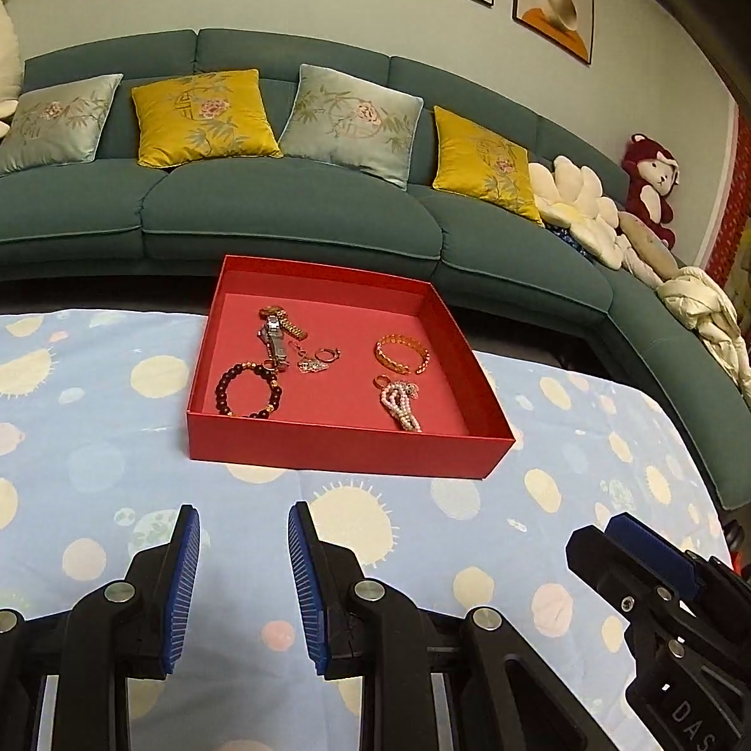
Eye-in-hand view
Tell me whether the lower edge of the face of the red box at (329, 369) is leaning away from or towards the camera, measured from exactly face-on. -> Towards the camera
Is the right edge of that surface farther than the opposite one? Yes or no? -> Yes
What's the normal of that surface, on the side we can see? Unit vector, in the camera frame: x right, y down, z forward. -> [0.29, -0.74, -0.61]
